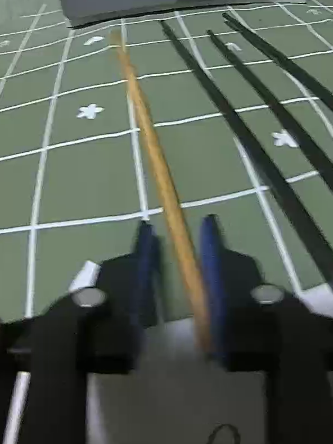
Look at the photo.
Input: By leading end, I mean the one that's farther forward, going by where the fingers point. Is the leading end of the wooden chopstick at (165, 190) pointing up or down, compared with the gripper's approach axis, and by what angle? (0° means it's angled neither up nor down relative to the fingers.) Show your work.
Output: Ends: upper (117, 29); lower (216, 350)
Axis, lower to upper (right, down, forward): [-0.23, -0.79, 0.56]
Fingers: [0.01, -0.46, 0.89]
Result: up by 27 deg
